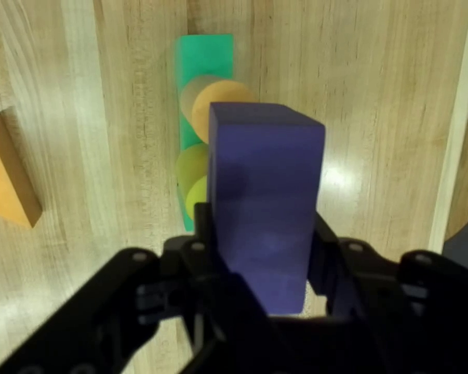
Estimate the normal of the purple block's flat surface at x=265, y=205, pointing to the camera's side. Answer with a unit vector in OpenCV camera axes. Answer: (0.12, 0.23, -0.97)
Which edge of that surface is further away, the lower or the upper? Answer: Lower.
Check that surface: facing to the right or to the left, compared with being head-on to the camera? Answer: Right.
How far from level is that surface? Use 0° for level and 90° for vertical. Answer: 8°.
